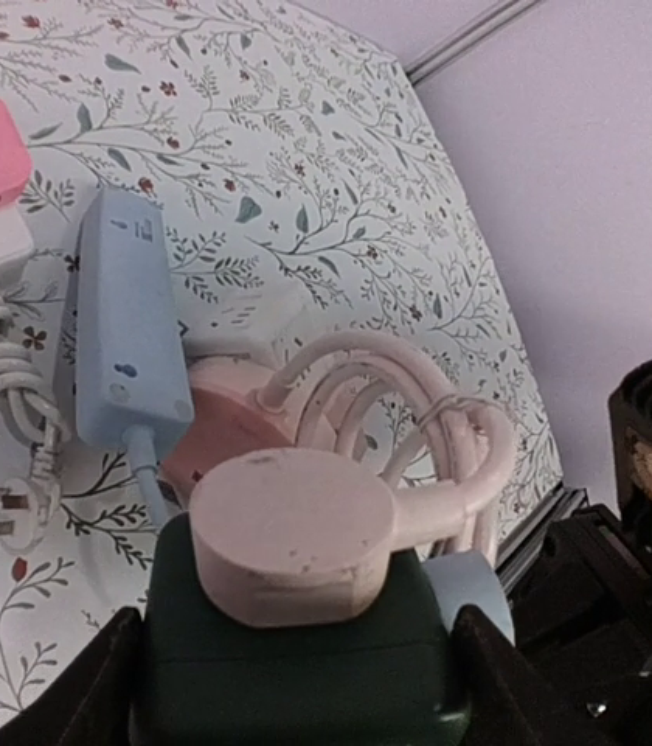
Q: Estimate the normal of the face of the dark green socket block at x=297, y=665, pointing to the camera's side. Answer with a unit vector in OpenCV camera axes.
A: (0.08, -0.82, -0.57)
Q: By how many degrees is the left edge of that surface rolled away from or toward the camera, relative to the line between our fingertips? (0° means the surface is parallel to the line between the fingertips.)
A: 3° toward the camera.
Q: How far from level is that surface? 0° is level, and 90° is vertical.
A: 48°.
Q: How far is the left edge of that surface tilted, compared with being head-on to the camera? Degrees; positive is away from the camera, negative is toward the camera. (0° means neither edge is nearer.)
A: -3
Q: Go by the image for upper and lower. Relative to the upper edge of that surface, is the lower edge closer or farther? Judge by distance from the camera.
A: Closer.
